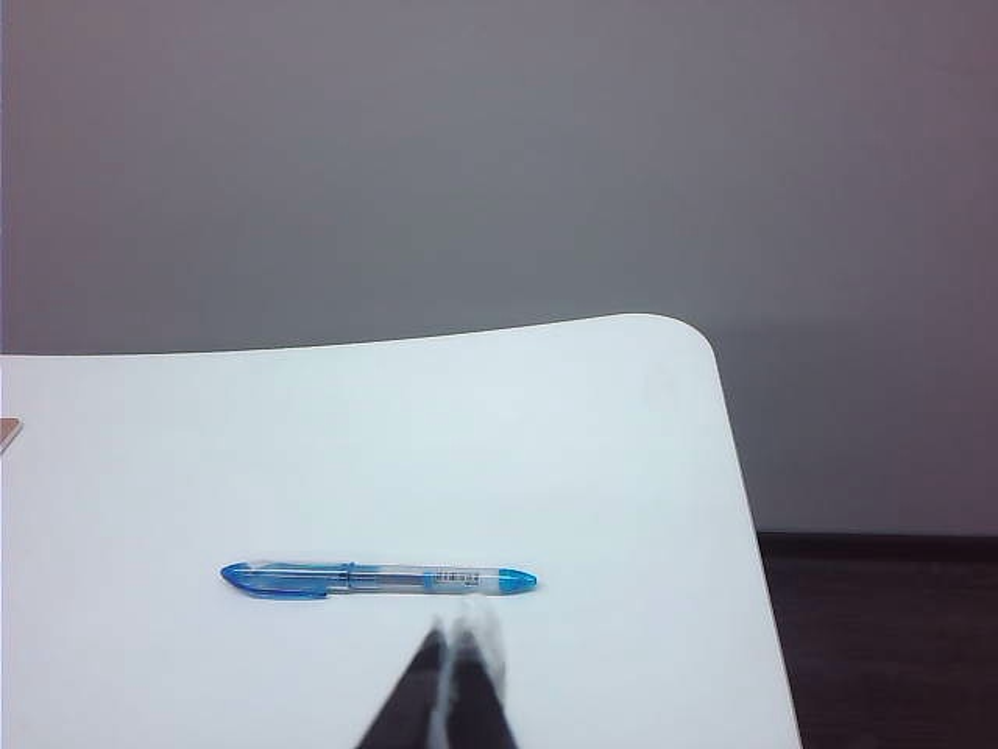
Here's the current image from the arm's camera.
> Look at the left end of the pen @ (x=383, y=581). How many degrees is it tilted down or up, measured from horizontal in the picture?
0 deg.
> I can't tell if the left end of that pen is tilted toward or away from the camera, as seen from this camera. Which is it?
Away from the camera.
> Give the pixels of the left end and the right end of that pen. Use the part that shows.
(x=218, y=580) and (x=537, y=582)
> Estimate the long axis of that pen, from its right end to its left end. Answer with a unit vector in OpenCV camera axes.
x=-0.99, y=0.03, z=0.13
